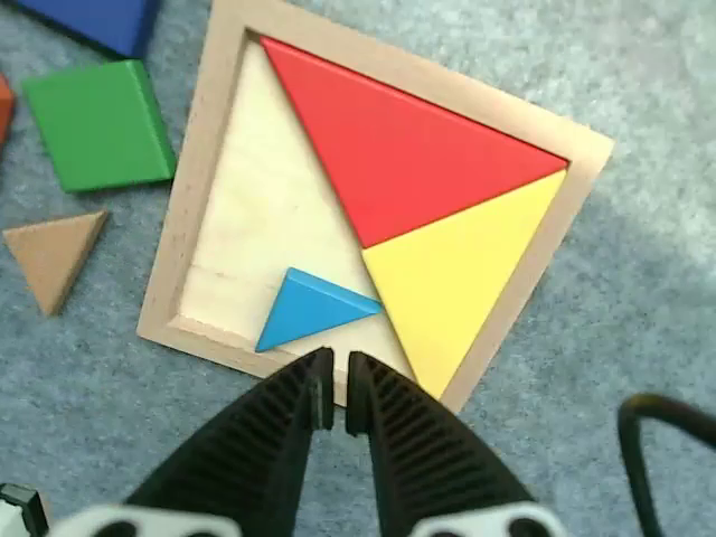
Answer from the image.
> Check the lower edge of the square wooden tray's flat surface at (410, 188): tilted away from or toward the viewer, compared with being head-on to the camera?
away from the viewer
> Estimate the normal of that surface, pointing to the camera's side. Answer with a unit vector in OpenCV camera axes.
(-0.03, 0.37, -0.93)
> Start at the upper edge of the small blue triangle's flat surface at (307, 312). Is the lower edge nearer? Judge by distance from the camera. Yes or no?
no
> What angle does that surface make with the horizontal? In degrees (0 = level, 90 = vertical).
2°
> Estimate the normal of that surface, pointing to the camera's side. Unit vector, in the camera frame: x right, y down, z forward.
(-0.05, 0.39, -0.92)
